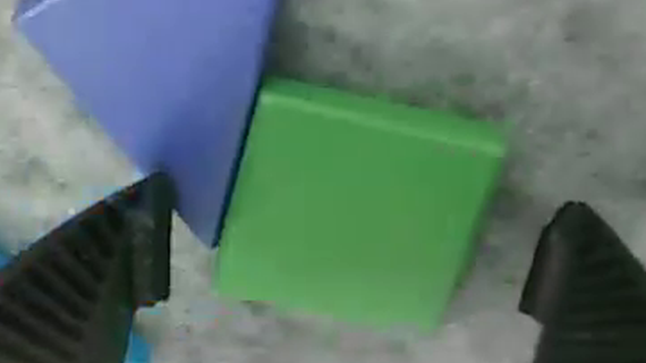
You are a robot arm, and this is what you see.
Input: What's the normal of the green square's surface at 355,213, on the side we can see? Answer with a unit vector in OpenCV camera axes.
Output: x=-0.03, y=0.56, z=-0.83
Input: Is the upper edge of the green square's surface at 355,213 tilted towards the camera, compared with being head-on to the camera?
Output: yes
